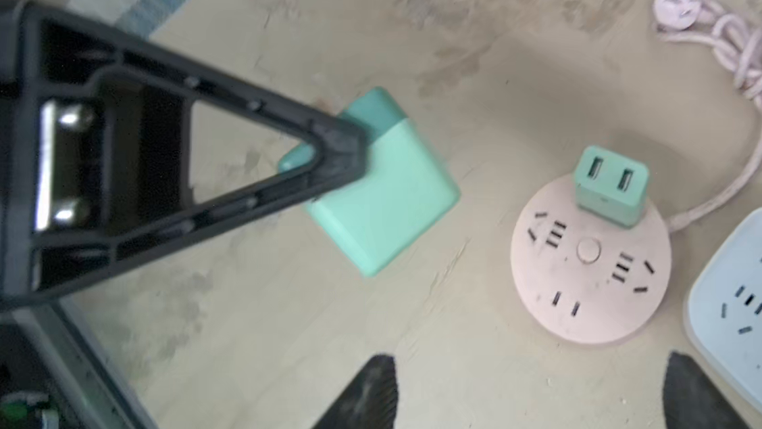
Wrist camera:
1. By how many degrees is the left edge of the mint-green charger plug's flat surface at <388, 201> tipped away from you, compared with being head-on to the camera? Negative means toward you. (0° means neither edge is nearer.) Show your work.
Normal (right, down, forward): x=-0.01, y=0.19, z=-0.98
Result: 0
